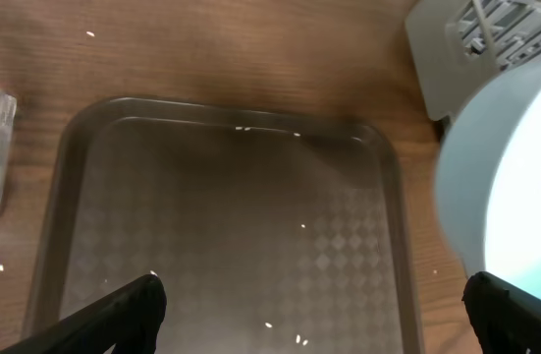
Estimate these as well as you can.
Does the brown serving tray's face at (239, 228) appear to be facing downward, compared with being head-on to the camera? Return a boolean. false
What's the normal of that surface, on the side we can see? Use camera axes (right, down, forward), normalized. x=0.20, y=-0.30, z=-0.93
